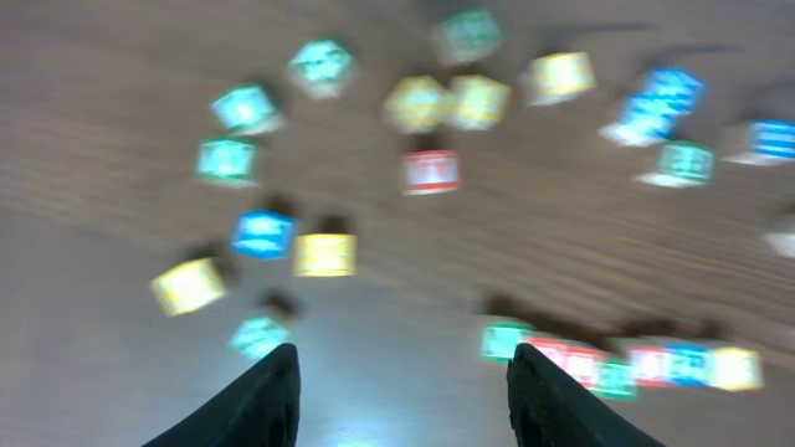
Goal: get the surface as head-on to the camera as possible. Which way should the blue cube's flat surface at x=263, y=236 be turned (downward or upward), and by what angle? 0°
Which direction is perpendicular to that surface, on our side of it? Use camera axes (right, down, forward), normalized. (0.09, -0.03, -1.00)
